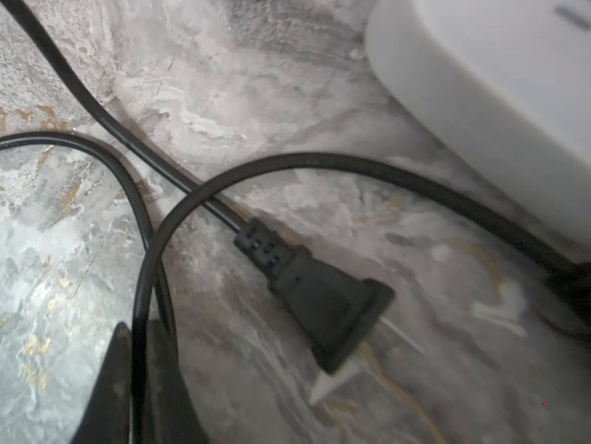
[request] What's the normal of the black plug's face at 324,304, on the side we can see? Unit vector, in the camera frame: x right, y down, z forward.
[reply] (0.07, -0.01, -1.00)
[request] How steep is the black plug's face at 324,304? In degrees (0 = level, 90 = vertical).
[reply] 8 degrees
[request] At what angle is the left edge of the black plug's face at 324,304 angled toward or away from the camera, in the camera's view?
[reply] 7 degrees toward the camera
